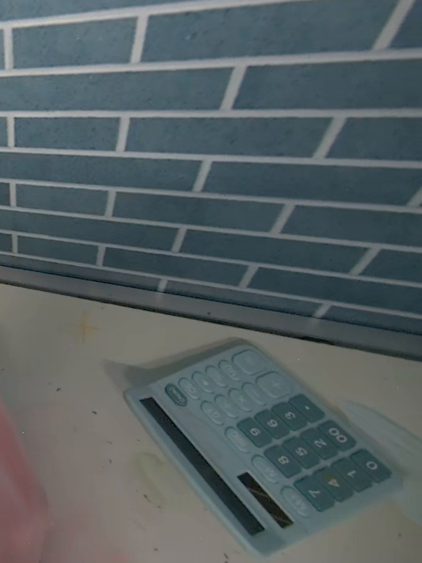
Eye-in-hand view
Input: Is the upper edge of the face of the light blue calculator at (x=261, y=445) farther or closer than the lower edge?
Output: farther
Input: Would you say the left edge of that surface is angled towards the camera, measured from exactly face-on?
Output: yes
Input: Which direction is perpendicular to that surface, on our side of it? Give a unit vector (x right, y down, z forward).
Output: [0.32, -0.62, -0.71]
